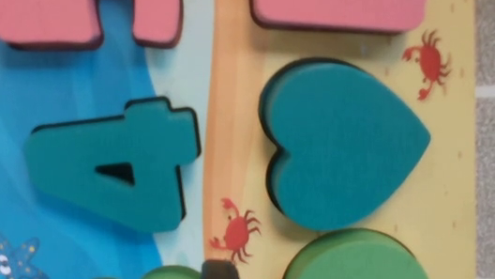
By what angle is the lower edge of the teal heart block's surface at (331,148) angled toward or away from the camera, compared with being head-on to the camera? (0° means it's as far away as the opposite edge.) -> Away by 12°.
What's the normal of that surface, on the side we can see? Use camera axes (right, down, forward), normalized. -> x=0.06, y=0.19, z=-0.98
